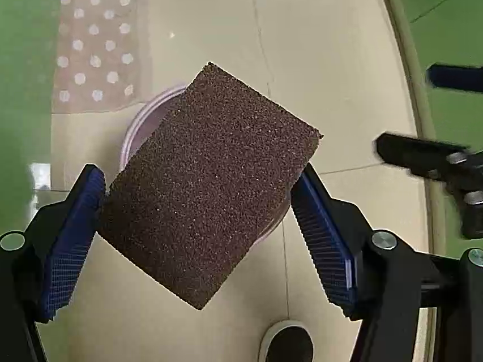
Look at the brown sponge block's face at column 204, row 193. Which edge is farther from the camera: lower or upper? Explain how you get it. Normal (right, down, forward): x=0.09, y=-0.19, z=-0.98
Result: the upper edge
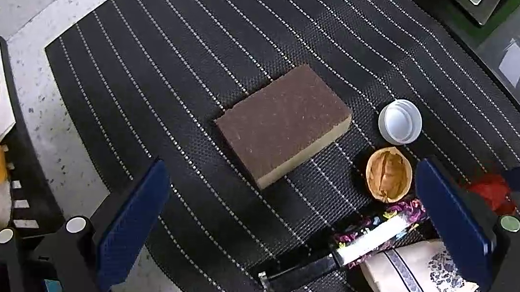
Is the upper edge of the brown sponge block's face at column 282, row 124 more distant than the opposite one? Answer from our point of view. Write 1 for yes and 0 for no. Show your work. Normal (right, down, forward): x=-0.08, y=-0.34, z=-0.94
Result: 1
